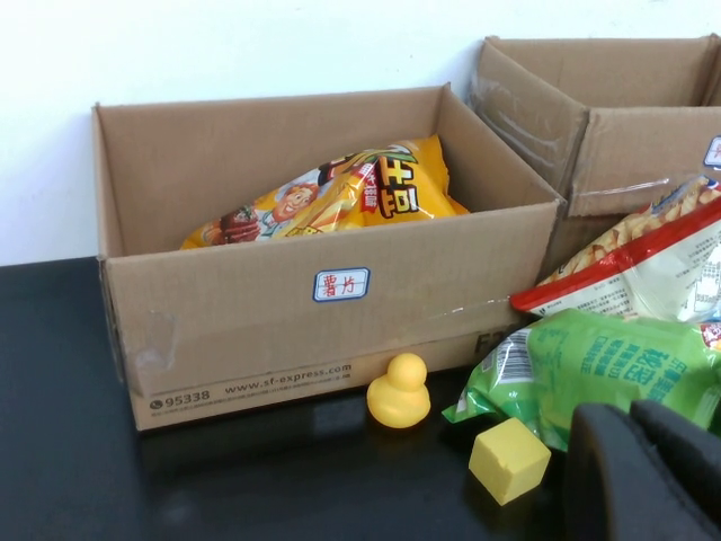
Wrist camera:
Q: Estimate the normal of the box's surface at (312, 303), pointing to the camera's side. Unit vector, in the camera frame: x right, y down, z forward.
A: x=0.34, y=0.60, z=-0.72
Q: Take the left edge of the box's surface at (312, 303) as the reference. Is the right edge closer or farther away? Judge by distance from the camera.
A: Farther away
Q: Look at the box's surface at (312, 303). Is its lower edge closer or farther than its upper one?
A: Farther
